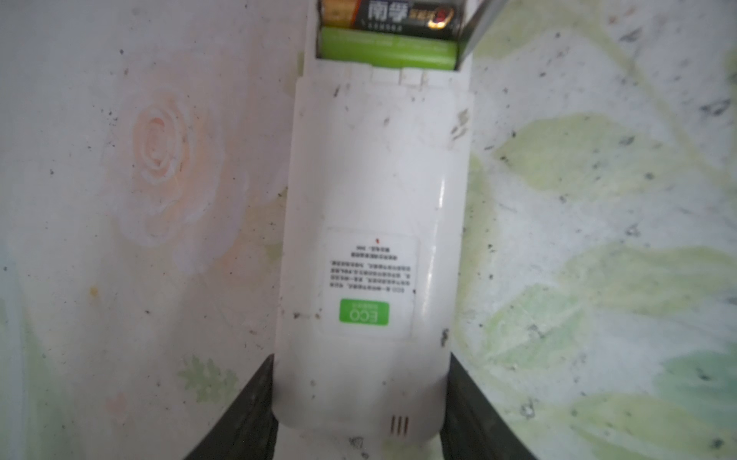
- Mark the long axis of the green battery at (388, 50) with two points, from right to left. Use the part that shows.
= (456, 58) and (320, 42)
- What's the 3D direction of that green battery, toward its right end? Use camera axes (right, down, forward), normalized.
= [0.99, 0.11, 0.04]
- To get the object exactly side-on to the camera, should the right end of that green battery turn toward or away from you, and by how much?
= turn it toward me by 2 deg
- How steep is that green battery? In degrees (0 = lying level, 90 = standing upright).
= 14 deg
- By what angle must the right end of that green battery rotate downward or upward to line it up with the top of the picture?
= turn it up by 7 deg
